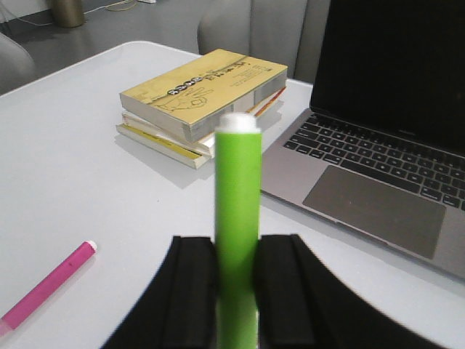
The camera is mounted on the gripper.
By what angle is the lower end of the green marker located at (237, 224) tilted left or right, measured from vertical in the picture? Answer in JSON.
{"direction": "none", "degrees": 0}
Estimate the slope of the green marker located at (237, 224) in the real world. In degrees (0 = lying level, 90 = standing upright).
64°
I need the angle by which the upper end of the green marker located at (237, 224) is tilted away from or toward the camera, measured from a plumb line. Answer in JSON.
{"direction": "away", "degrees": 26}
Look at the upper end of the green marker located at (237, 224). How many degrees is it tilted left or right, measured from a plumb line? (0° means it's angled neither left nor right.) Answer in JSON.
{"direction": "right", "degrees": 2}
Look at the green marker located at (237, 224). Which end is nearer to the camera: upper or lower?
upper
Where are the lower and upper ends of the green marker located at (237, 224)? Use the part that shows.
(236, 348) and (237, 113)
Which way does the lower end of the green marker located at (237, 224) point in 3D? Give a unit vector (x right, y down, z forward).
(0.00, 0.97, 0.25)
